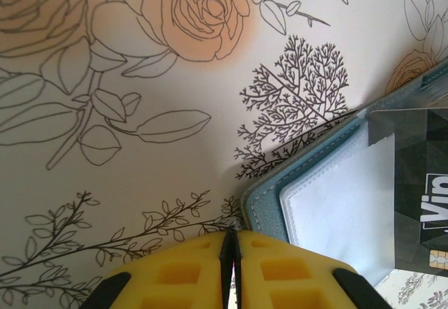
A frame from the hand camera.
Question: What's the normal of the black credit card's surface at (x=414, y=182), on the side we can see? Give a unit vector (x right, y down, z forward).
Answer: [-0.55, 0.46, -0.70]

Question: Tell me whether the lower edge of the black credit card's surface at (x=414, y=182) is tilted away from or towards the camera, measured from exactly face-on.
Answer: Away.

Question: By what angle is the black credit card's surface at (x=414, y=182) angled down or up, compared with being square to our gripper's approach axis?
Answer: Down by 4°.

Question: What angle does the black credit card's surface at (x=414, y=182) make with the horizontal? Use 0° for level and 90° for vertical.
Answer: 63°.

